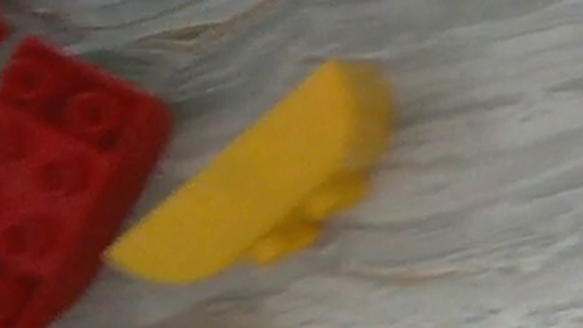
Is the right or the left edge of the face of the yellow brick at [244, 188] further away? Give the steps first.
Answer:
Normal (right, down, forward): x=-0.35, y=0.06, z=-0.93
Result: left
